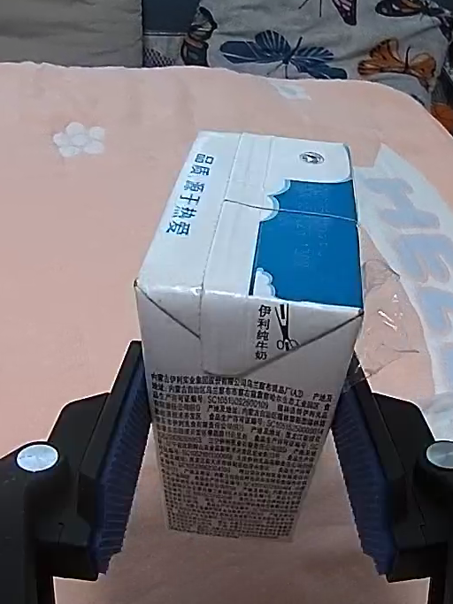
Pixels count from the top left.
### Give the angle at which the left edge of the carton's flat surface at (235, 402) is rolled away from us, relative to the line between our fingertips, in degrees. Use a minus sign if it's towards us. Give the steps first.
Normal (right, down, forward): [-0.11, 0.67, -0.73]
Line between the fingertips: [1.00, 0.01, 0.00]
Result: 6

